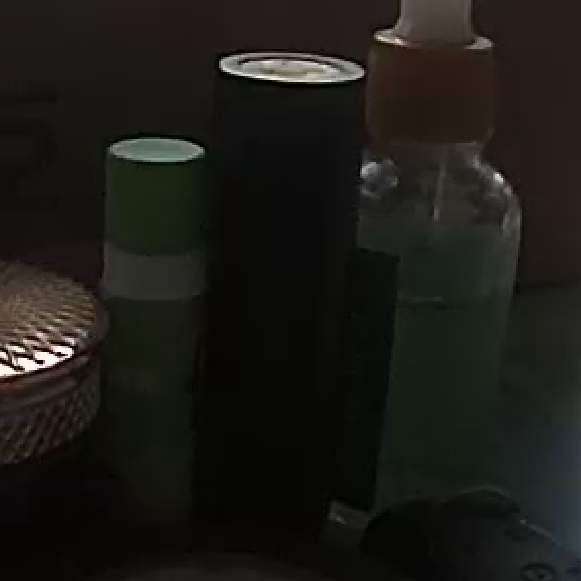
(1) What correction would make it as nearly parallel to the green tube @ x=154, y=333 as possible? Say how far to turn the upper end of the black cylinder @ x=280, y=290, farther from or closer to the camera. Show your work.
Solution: Ends: upper x=294, y=52; lower x=262, y=527
Axis, lower to upper (right, down, forward): x=0.07, y=-0.97, z=-0.23
Other ends: upper x=156, y=137; lower x=150, y=528
Other axis, lower to upper: x=0.03, y=-0.99, z=-0.14
Result: turn it farther from the camera by 5°
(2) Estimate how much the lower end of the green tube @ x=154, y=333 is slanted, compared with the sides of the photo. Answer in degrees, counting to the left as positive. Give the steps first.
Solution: Ends: lower x=150, y=528; upper x=156, y=137
Result: 1
